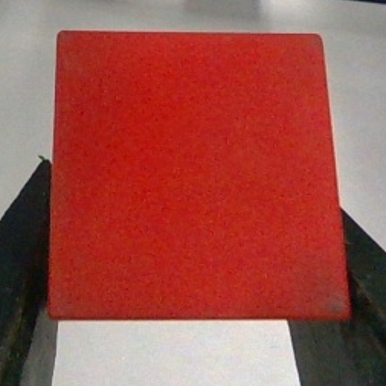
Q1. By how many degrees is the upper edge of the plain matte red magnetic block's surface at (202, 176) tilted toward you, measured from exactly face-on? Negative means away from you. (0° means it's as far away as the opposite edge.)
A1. -7

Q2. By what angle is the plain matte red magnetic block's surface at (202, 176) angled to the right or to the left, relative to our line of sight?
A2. 8° right.

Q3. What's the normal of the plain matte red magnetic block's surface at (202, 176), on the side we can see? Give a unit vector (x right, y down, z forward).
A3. x=0.12, y=-0.09, z=-0.99

